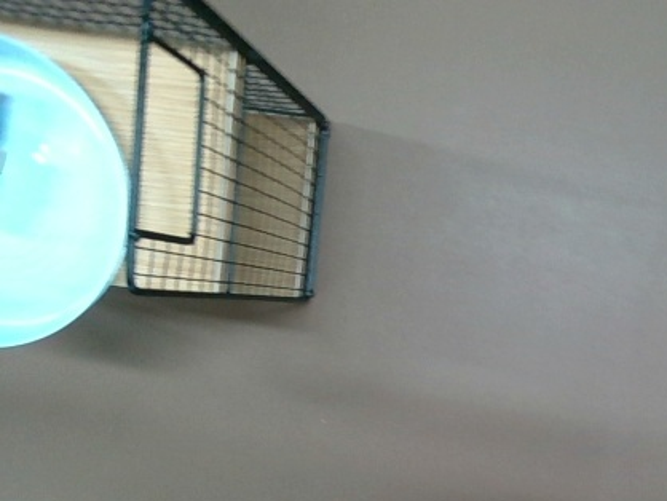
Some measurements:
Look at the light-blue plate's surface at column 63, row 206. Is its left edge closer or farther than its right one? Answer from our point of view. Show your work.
Normal (right, down, forward): x=-0.32, y=-0.06, z=-0.95
Result: Farther.
